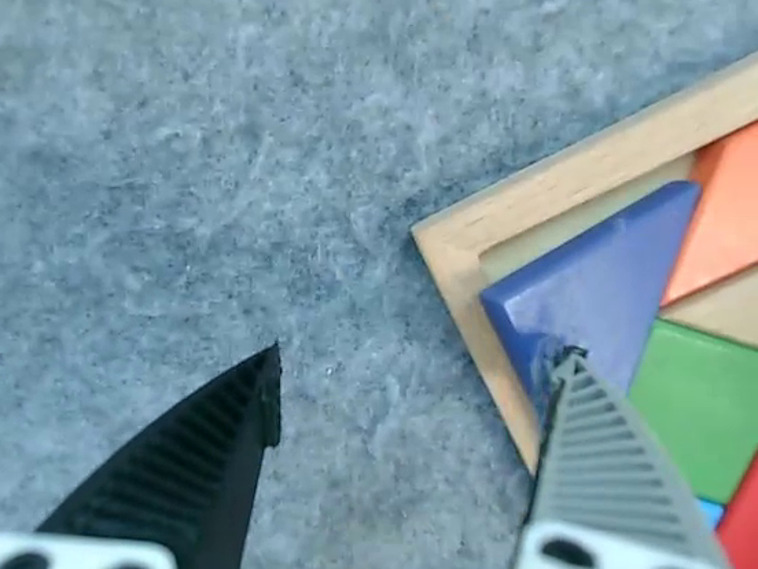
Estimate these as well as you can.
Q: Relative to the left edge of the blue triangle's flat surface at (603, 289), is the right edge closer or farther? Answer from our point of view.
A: Farther.
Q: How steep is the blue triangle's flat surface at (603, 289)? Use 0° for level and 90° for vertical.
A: 7°.
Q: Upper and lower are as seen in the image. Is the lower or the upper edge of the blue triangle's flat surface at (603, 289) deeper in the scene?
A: Lower.
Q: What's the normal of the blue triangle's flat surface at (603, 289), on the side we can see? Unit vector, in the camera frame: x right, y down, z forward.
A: (0.19, 0.22, -0.96)
